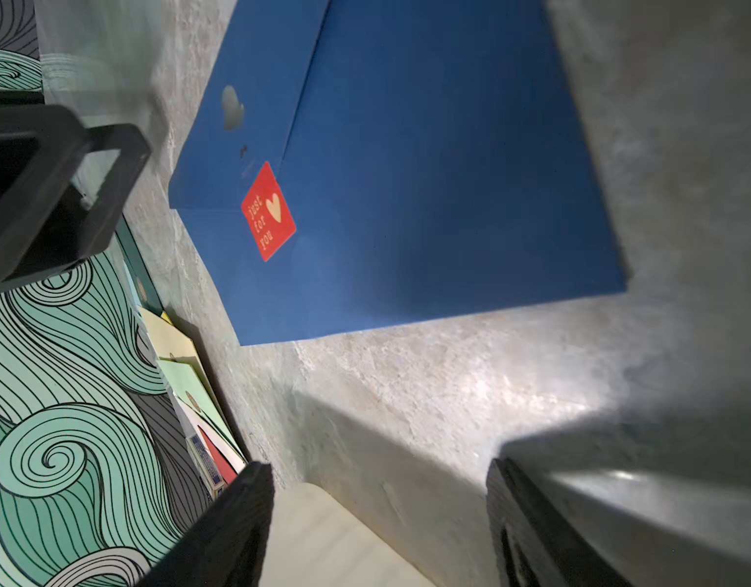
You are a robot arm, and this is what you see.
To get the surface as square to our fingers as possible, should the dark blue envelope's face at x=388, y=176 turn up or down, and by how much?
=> Turn it 3° up
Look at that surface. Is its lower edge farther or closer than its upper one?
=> Farther
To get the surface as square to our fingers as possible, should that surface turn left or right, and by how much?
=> Turn it 41° right
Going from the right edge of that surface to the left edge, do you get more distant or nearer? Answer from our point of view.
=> More distant
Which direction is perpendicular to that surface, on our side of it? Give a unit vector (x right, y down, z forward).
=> [-0.66, 0.37, -0.66]
